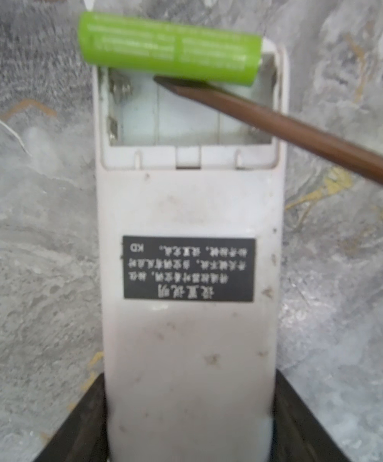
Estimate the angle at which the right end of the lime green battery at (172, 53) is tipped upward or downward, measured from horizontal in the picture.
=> down by 11°
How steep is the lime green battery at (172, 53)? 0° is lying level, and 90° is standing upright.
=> 4°
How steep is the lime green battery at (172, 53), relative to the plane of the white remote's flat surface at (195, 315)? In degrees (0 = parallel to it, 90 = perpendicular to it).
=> 3°
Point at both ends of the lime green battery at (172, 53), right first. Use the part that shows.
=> (258, 69) and (77, 35)
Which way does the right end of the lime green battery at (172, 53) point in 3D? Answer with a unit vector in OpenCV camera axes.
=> [0.99, 0.15, 0.05]
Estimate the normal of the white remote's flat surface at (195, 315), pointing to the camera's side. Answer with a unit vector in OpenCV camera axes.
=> [-0.03, 0.09, -1.00]
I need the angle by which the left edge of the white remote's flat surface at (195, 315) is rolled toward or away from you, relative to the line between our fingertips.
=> away by 3°
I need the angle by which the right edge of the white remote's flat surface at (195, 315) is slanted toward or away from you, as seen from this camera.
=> toward by 1°
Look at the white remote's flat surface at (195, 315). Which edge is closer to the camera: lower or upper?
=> upper
